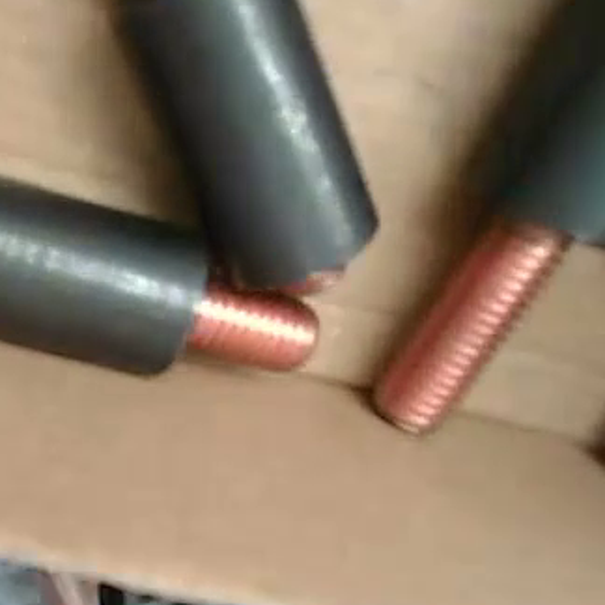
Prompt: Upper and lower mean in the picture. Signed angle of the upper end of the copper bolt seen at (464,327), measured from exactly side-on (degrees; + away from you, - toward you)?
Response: -8

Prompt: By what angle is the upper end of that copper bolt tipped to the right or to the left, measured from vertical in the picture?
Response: 38° to the right

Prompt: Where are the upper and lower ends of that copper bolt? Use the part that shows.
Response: (543,224) and (390,422)

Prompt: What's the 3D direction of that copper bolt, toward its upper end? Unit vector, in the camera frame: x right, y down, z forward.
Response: [0.52, -0.83, -0.20]

